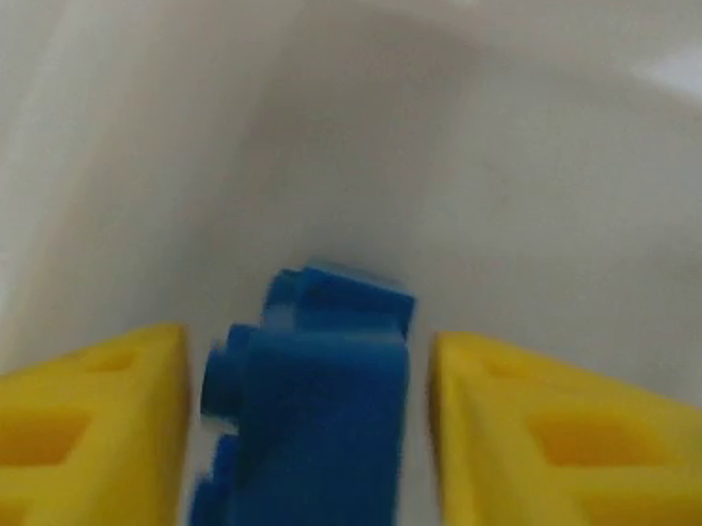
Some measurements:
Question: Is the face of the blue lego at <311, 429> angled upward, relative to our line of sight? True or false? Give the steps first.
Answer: Normal (right, down, forward): [0.06, 0.08, -0.99]
Result: False.

